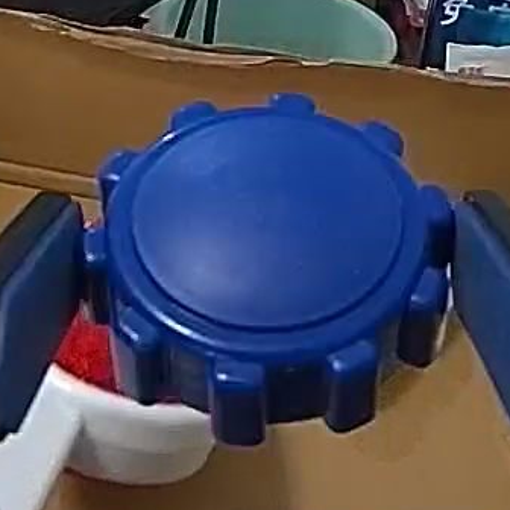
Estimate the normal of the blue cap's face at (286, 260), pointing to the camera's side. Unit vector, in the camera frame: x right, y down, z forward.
x=0.00, y=-0.48, z=-0.88
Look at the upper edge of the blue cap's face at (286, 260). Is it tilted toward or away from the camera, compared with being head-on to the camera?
Away
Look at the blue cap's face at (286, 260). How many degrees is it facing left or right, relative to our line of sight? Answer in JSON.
{"direction": "right", "degrees": 1}
